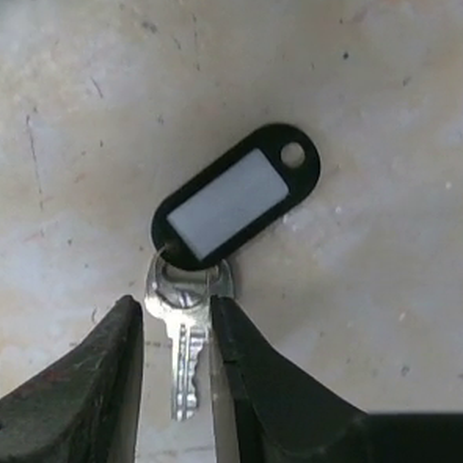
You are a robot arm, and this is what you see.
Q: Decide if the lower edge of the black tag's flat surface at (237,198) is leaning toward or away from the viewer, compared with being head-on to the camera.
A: away
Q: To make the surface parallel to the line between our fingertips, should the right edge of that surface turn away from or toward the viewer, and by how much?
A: turn it 1° away from the viewer
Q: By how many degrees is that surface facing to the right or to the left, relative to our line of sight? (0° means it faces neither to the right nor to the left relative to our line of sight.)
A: 3° right
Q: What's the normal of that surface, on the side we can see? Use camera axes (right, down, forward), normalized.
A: (0.04, 0.29, -0.96)
